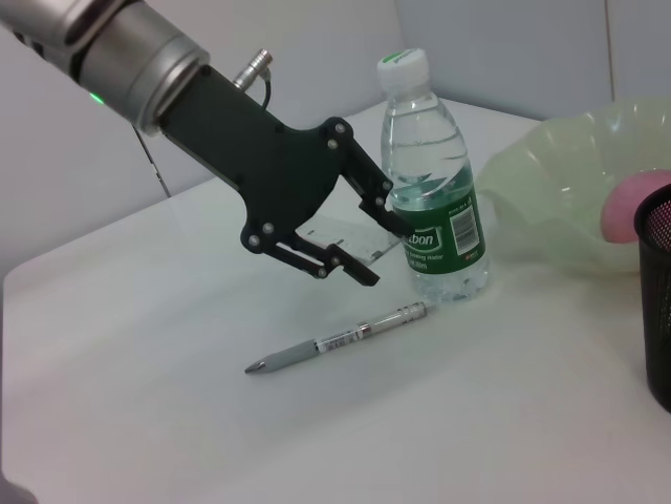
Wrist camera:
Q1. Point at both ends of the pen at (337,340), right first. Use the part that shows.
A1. (427,308) and (246,372)

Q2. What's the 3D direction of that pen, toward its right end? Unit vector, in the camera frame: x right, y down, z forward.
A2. x=0.94, y=-0.33, z=0.02

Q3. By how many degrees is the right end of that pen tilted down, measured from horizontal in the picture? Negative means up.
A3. -20

